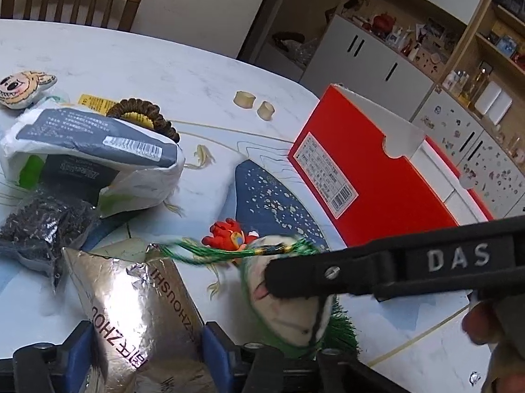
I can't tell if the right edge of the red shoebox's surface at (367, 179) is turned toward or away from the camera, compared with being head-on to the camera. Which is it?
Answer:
toward the camera
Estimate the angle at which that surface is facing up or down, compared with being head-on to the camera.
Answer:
up by 6 degrees
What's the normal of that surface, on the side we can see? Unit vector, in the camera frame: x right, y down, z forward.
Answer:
(-0.76, -0.04, -0.65)
